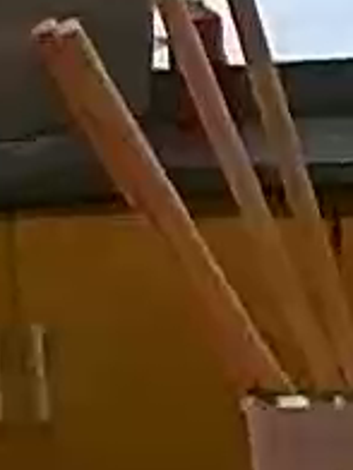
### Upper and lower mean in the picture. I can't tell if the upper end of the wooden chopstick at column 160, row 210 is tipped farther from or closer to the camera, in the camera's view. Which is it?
closer

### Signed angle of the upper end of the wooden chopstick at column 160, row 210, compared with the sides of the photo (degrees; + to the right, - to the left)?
-32

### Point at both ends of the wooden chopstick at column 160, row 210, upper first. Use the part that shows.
column 46, row 20 and column 279, row 398

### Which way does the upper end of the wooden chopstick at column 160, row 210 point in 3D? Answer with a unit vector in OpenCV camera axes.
[-0.51, -0.79, -0.35]

